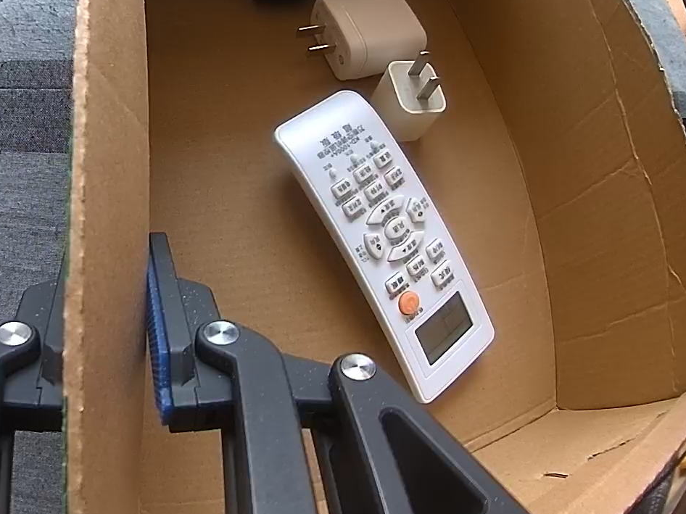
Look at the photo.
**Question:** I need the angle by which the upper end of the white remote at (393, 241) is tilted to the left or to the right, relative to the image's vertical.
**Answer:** 29° to the left

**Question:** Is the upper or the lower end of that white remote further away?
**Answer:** The lower end

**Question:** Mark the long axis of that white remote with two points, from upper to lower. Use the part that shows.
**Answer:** (309, 104) and (460, 383)

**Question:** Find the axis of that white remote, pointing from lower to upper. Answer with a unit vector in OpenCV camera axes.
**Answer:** x=-0.51, y=-0.85, z=-0.13

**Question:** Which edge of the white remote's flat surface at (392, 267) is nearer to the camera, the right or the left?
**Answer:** The left edge

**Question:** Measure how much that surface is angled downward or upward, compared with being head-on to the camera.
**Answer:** 6° upward

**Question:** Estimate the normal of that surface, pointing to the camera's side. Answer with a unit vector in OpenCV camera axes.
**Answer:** x=0.40, y=-0.10, z=-0.91

